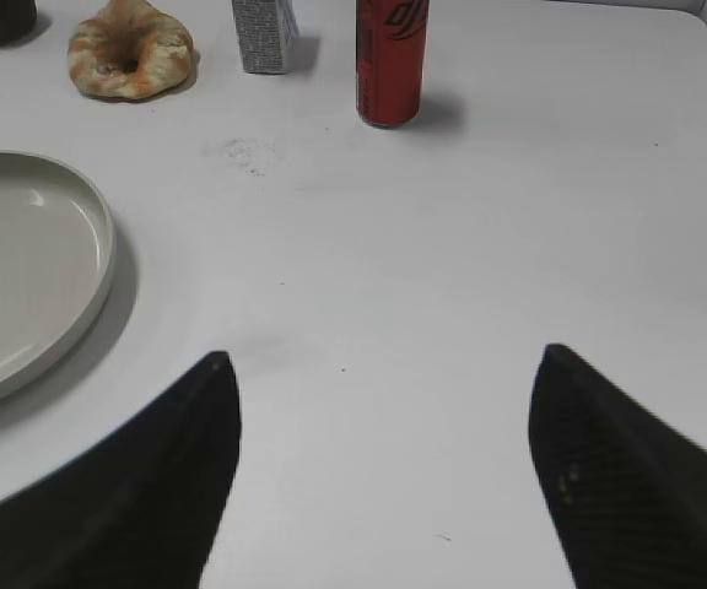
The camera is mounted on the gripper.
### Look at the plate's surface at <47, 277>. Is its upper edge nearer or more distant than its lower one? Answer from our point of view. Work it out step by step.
Normal (right, down, forward): [-0.12, -0.49, -0.86]
Result: More distant.

